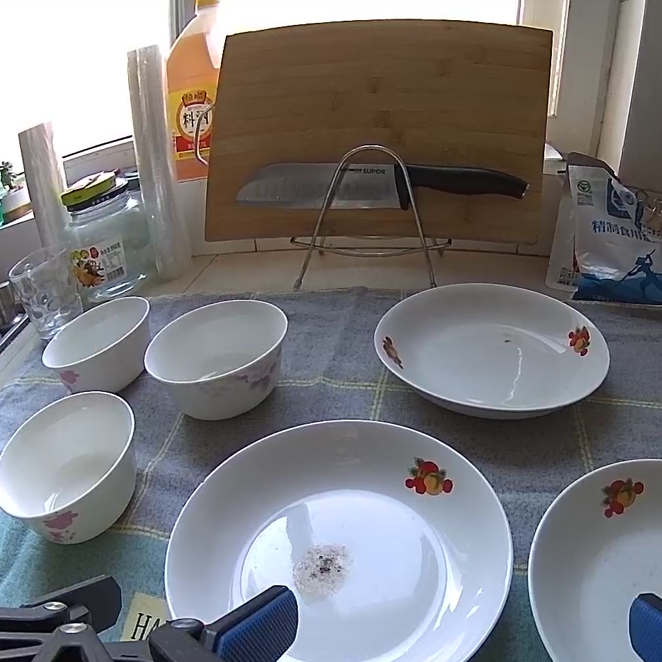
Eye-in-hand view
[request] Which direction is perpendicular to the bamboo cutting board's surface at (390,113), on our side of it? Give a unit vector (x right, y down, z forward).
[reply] x=-0.22, y=0.14, z=-0.96
